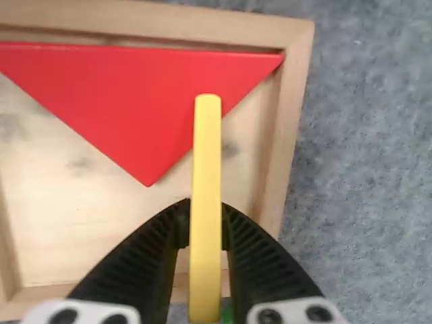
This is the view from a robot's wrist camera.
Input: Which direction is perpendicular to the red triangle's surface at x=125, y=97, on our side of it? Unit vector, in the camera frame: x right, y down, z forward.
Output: [0.25, 0.36, -0.90]
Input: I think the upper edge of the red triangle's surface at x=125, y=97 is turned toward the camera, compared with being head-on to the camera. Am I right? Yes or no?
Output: Yes.
